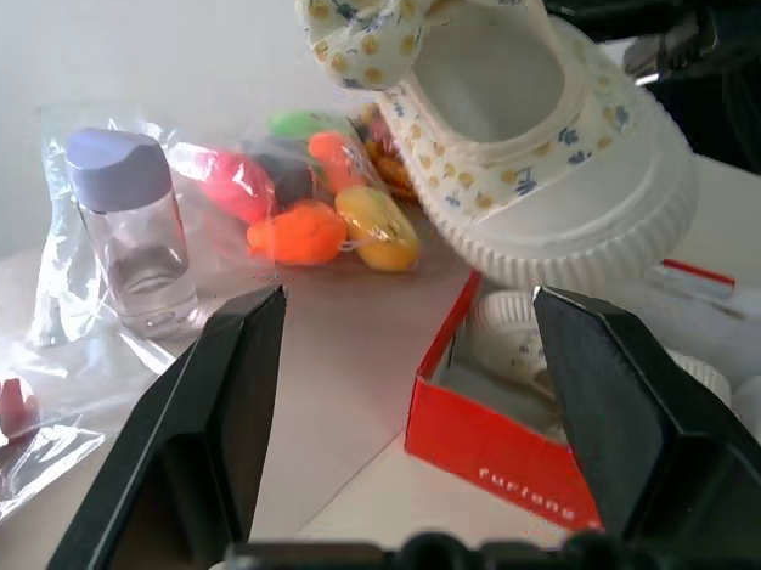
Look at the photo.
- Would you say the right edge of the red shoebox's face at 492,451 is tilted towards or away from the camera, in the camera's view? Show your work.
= Normal (right, down, forward): (-0.45, 0.60, -0.66)
Result: Towards the camera
